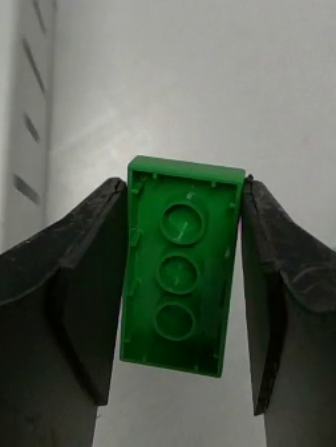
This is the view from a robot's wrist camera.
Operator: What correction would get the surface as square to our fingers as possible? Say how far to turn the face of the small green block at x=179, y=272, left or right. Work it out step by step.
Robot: Normal (right, down, forward): (-0.14, 0.36, -0.92)
Fingers: (0.05, -0.87, 0.49)
Result: Turn it 5 deg right.
